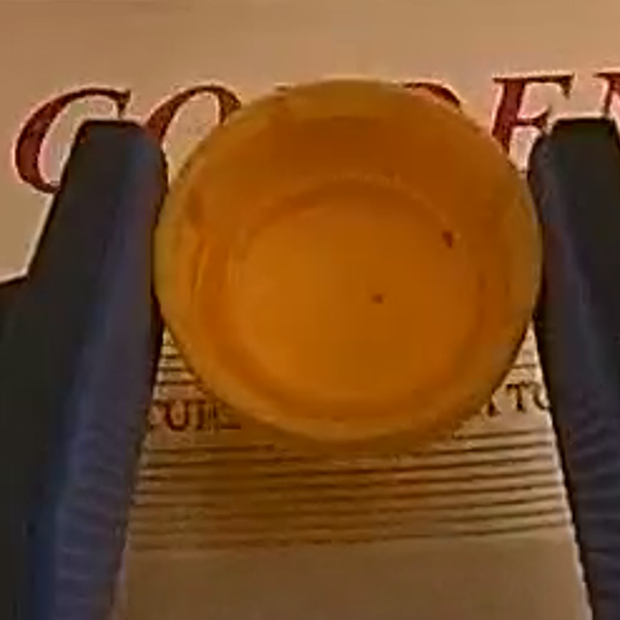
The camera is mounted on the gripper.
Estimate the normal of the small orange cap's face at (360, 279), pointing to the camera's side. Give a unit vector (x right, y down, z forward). [0.04, 0.01, -1.00]
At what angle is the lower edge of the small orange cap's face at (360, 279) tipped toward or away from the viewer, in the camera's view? 0 degrees
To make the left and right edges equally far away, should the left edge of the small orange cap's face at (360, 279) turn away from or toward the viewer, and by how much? Turn it 4 degrees away from the viewer
